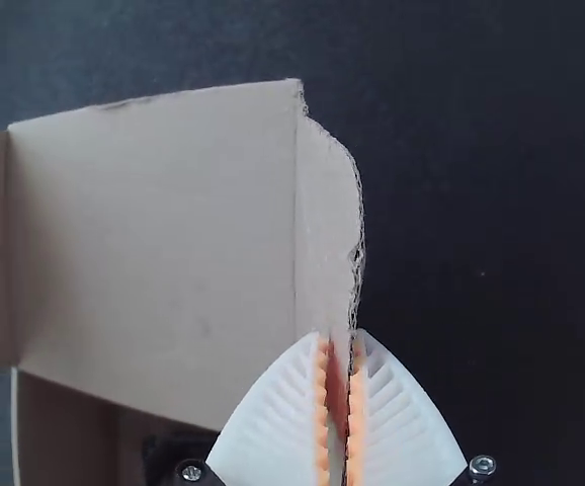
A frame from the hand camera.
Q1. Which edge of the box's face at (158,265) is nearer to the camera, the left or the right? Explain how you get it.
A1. Normal (right, down, forward): (-0.41, 0.06, -0.91)
Result: Right

